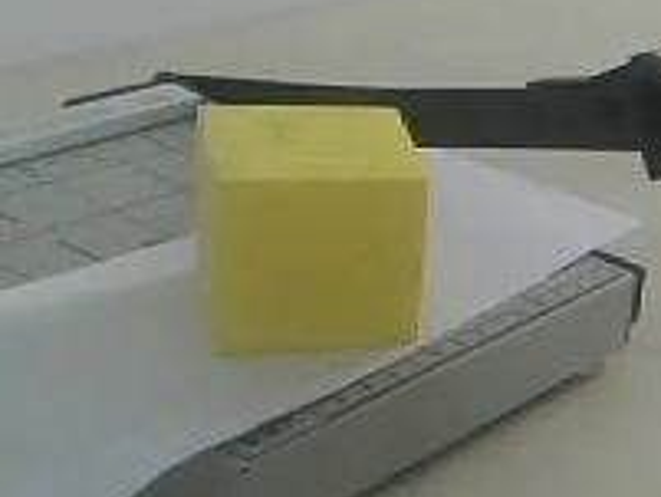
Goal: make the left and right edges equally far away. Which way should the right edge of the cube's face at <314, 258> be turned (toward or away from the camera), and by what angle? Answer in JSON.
{"turn": "toward", "degrees": 4}
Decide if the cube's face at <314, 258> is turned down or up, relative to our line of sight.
Down
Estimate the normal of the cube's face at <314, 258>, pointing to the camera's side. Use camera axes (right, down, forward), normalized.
(0.06, 0.45, -0.89)
